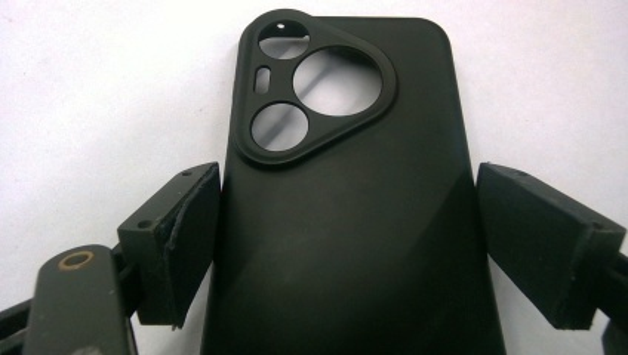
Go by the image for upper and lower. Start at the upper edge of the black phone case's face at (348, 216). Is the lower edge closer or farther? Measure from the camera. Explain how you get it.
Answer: Normal (right, down, forward): [-0.02, -0.33, -0.94]
Result: closer
